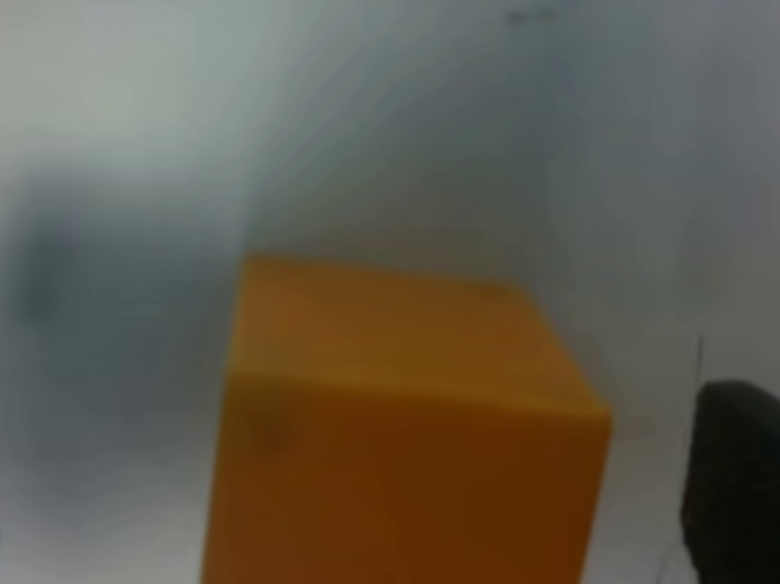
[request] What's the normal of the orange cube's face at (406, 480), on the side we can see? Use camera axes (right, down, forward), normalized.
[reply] [0.11, 0.31, -0.94]
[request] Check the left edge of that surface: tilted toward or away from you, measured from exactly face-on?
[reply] toward me
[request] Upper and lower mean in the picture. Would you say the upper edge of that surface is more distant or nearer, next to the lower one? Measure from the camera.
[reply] nearer
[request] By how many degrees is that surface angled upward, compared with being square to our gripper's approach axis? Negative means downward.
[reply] 10
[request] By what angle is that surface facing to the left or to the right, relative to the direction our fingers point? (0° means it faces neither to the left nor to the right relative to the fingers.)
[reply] to the right by 1 degree
